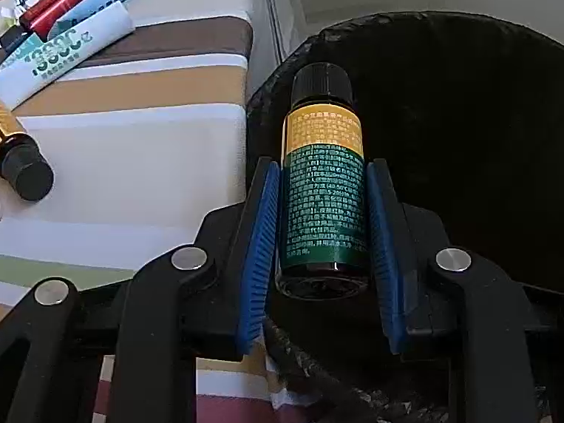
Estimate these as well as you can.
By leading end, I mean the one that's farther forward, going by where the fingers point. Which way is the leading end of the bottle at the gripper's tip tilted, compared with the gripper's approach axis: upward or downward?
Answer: Up
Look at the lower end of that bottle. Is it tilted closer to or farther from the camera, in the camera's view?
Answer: Closer
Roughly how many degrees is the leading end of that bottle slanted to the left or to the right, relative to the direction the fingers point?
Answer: 0 deg
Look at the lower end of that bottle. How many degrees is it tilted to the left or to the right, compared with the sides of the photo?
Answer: 0 deg
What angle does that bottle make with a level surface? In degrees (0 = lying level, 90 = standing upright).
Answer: 2 deg
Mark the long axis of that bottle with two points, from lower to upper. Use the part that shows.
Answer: (321, 299) and (321, 62)
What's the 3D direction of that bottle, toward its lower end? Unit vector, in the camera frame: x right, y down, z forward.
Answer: (-0.05, 0.89, -0.45)
